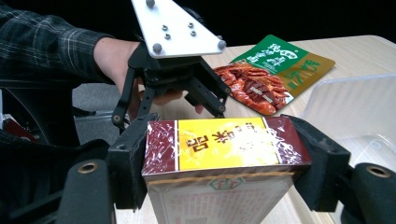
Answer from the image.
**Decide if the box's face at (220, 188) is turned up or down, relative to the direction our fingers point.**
down

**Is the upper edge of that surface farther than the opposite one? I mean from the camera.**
no

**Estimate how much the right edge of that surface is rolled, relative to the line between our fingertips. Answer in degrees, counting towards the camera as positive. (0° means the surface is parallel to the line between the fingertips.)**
-6

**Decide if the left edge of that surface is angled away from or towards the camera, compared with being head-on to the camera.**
towards

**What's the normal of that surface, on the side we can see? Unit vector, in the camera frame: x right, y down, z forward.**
(0.11, 0.68, -0.73)

